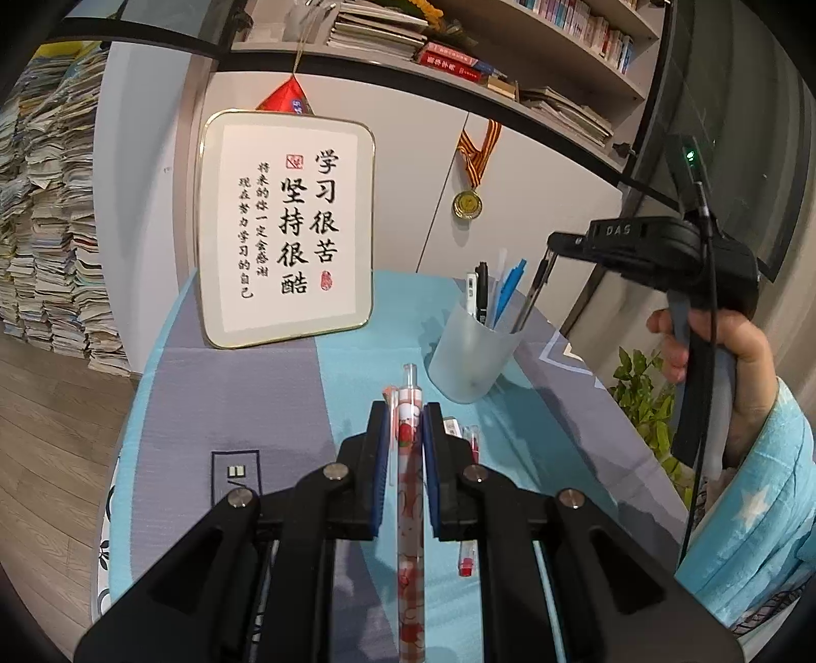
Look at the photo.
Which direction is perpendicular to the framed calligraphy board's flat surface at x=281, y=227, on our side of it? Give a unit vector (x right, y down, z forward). (0.59, 0.22, -0.77)
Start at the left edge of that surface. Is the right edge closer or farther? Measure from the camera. Farther.
